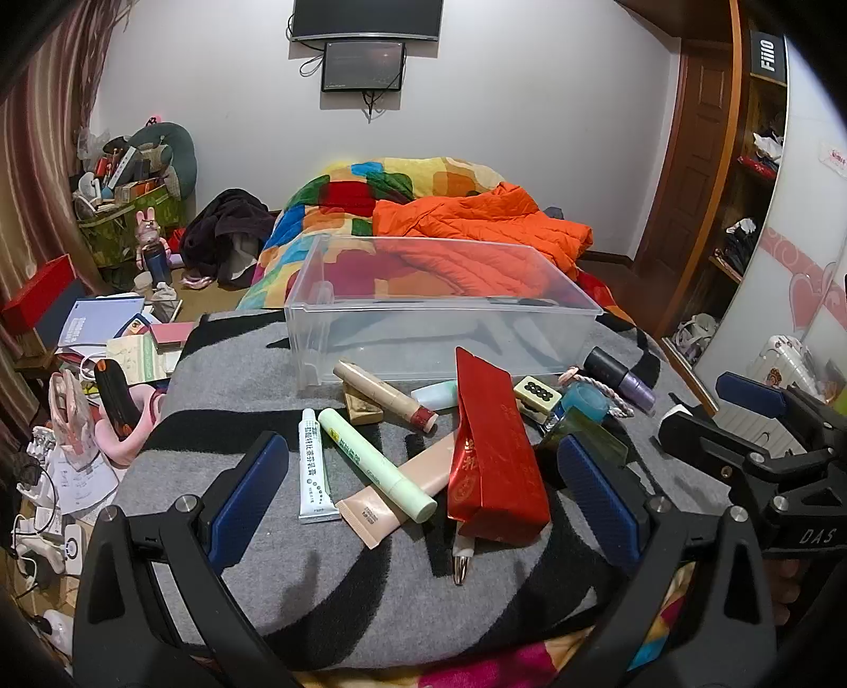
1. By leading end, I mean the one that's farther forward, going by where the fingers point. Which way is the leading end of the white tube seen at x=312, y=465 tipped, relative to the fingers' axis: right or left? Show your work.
Ends: upper x=308, y=408; lower x=319, y=522
Axis, lower to upper (right, down, forward): x=-0.28, y=-0.61, z=0.74
Fingers: x=-0.01, y=-0.27, z=0.96
Result: left
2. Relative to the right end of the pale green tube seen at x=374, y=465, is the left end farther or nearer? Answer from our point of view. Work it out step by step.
Ends: left x=321, y=411; right x=430, y=516
Axis, right to left (right, down, forward): x=-0.67, y=-0.33, z=0.66
Result: farther
